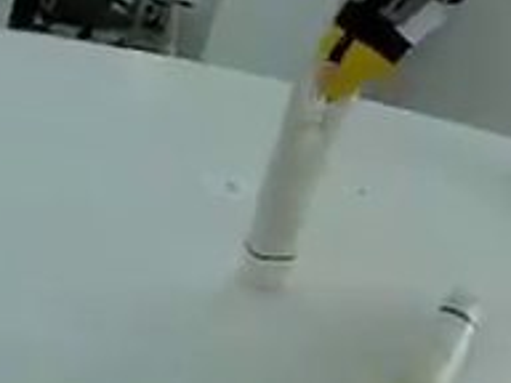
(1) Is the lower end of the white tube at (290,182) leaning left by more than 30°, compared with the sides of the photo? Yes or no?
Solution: No
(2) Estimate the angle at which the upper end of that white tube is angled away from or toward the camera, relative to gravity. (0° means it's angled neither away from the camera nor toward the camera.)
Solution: Away from the camera by 2°
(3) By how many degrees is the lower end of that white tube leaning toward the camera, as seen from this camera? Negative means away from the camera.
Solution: -19
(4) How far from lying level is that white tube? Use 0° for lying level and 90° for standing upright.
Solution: 88°
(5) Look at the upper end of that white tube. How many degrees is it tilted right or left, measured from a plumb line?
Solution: 0°
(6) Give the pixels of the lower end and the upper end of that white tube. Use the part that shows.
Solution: (256,286) and (327,79)
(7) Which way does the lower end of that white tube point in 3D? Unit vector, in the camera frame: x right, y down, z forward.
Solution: [-0.28, 0.90, 0.34]
